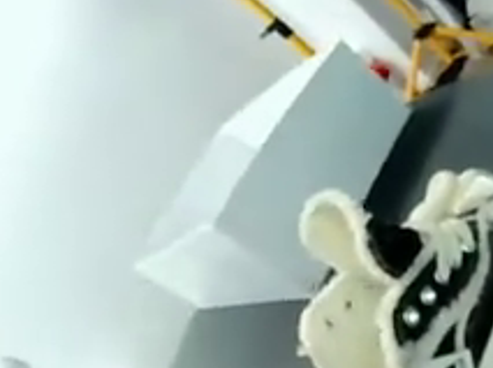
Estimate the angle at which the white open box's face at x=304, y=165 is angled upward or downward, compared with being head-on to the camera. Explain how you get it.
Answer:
Normal (right, down, forward): (0.42, -0.22, -0.88)
Result: 16° up
